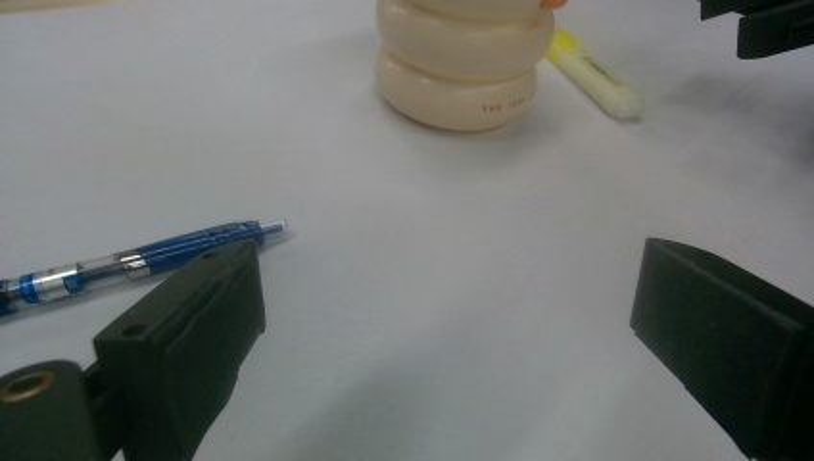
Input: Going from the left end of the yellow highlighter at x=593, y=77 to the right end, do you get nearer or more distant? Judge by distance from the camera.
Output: nearer
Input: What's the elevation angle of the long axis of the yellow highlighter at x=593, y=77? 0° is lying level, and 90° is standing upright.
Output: 0°
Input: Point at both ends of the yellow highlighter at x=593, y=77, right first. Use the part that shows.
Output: x=638, y=118 and x=550, y=38
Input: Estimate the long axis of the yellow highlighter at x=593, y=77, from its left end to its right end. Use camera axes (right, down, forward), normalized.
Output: [0.26, 0.73, -0.63]
